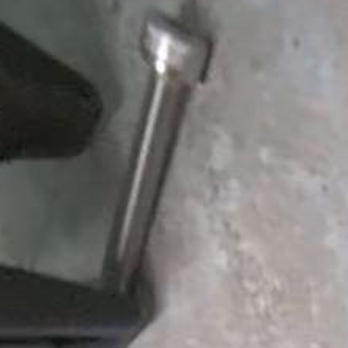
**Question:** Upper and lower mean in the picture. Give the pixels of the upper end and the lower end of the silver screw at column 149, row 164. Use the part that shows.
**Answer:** column 185, row 26 and column 115, row 291

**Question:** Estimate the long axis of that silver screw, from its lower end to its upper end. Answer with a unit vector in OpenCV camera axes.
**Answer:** x=0.36, y=-0.92, z=-0.16

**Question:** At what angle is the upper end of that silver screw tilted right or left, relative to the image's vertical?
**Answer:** right by 15°

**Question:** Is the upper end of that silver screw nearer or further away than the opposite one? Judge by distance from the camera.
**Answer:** nearer

